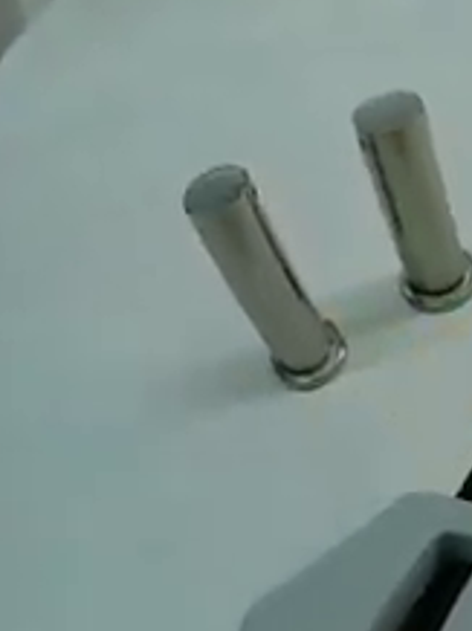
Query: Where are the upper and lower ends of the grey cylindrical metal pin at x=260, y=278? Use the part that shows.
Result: x=204, y=172 and x=326, y=379
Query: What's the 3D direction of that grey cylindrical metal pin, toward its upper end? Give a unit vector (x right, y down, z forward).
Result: x=-0.45, y=-0.65, z=-0.61
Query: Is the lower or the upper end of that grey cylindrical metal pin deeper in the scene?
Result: The lower end.
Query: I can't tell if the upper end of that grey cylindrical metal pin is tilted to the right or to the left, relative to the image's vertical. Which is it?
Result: To the left.
